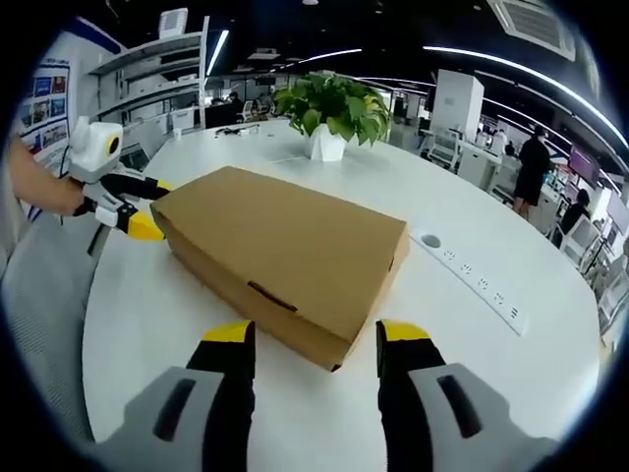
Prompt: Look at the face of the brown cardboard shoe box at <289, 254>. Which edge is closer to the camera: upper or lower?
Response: the lower edge

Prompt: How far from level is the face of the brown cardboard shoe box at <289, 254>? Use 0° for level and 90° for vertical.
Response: 2 deg

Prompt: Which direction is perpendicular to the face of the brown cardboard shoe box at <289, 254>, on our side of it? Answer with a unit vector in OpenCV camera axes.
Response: x=0.03, y=-0.77, z=-0.63

